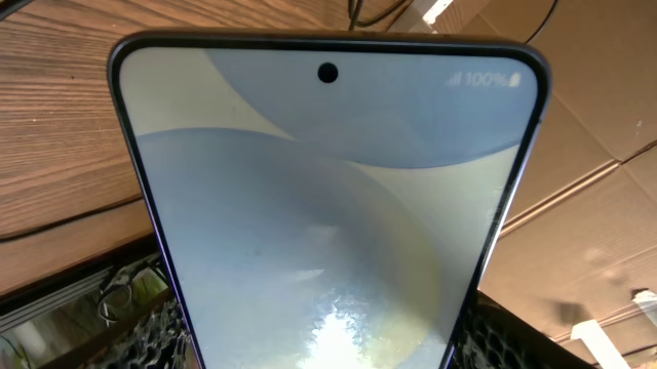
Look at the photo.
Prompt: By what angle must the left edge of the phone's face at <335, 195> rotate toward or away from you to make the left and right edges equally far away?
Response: turn it 1 deg toward me

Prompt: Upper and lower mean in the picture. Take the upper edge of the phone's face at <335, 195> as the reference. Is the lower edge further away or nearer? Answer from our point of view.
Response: further away

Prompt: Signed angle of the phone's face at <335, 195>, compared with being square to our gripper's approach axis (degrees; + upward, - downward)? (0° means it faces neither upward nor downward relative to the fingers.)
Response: -2

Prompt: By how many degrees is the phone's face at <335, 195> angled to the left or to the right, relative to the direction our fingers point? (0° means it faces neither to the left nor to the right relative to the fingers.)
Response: 1 deg left

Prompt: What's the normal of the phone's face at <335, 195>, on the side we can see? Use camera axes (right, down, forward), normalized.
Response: [-0.03, 0.48, -0.88]

